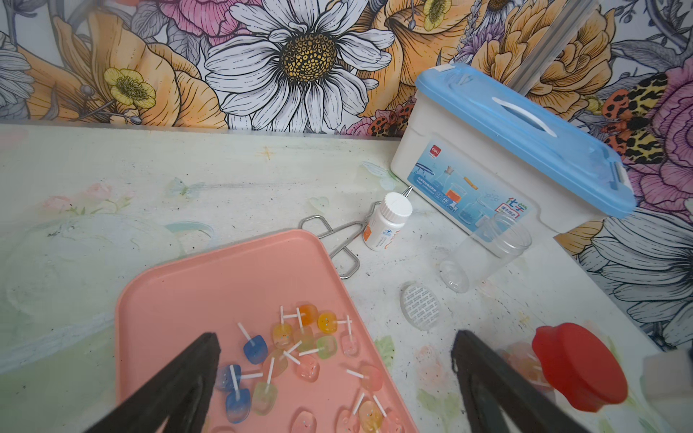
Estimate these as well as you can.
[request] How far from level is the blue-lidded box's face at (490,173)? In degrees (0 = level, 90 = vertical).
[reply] 82 degrees
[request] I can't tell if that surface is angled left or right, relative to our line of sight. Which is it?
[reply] left
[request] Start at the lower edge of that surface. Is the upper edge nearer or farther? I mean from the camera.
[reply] nearer
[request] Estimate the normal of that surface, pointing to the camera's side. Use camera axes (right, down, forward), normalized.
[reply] (-0.65, 0.52, -0.56)
